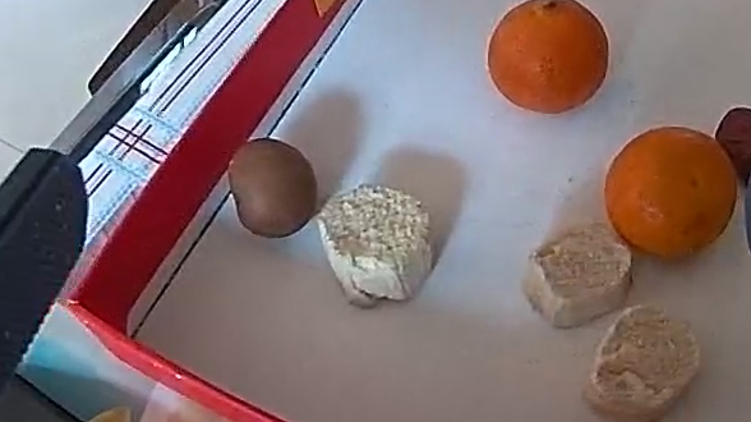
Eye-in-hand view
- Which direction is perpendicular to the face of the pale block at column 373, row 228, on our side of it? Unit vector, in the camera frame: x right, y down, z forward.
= x=0.03, y=-0.68, z=-0.73
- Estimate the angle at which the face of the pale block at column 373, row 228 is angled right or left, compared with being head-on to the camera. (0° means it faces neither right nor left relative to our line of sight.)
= 2 deg right
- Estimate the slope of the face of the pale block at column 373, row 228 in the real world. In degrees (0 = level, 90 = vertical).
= 11 deg
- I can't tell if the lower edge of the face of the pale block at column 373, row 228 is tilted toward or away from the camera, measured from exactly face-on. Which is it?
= toward
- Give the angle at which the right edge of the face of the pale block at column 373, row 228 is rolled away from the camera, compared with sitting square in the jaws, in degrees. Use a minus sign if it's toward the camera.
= 3
